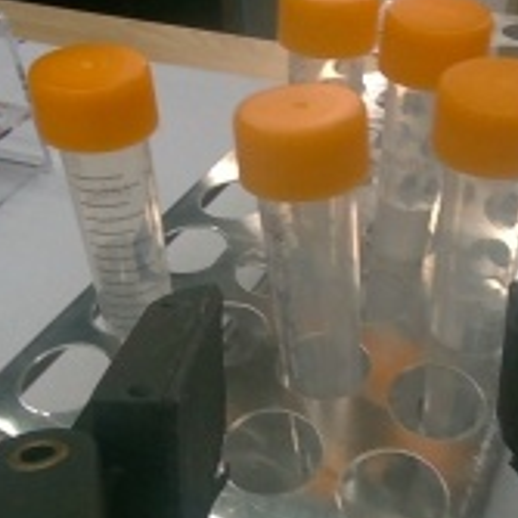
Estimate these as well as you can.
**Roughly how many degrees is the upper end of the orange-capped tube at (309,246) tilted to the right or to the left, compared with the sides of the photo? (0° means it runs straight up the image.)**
5 deg left

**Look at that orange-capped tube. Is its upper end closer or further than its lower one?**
Closer

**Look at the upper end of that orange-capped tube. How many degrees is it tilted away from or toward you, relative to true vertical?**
1 deg away

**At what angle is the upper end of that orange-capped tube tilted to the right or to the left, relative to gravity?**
3 deg left

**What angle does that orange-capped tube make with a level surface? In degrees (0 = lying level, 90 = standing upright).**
87 deg

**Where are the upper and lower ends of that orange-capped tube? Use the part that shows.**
(297,86) and (322,398)

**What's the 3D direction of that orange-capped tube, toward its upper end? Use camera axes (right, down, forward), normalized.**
(-0.11, -0.79, -0.60)

